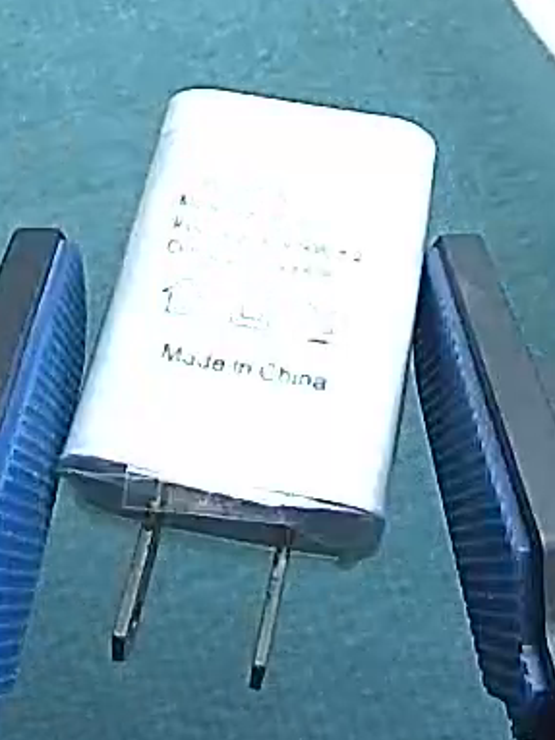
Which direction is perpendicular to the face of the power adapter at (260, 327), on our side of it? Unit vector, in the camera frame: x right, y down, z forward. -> (0.08, -0.40, -0.91)
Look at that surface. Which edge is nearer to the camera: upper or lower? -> lower
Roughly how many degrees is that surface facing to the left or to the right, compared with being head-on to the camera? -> 4° right
